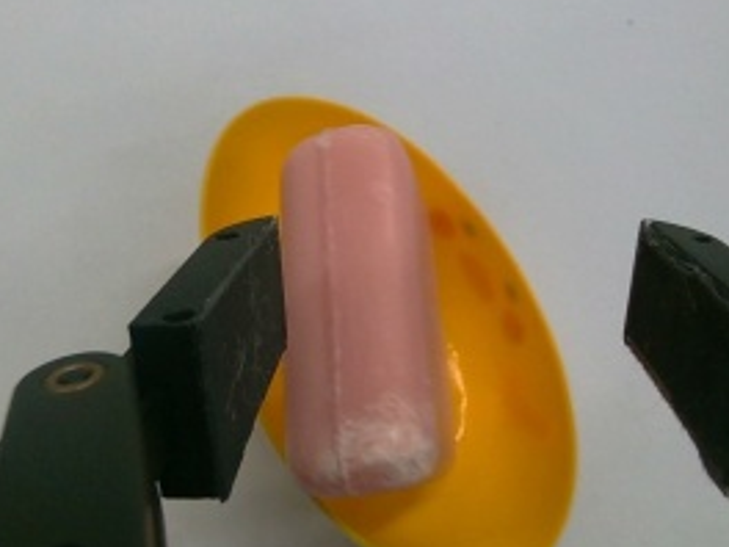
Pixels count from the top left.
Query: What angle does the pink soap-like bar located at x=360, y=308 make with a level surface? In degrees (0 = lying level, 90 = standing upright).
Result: 0°
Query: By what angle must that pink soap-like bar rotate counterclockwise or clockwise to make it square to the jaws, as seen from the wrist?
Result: Turn it 6° CW
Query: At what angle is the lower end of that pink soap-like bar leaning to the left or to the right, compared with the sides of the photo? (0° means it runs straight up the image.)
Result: 3° right
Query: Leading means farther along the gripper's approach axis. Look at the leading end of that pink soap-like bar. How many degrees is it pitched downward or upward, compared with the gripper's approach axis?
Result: 51° up
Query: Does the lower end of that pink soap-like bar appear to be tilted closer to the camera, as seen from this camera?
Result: Yes
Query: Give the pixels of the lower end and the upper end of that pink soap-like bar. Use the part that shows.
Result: x=370, y=495 and x=351, y=125
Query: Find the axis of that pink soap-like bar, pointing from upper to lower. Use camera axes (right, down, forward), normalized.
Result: x=0.05, y=0.92, z=-0.38
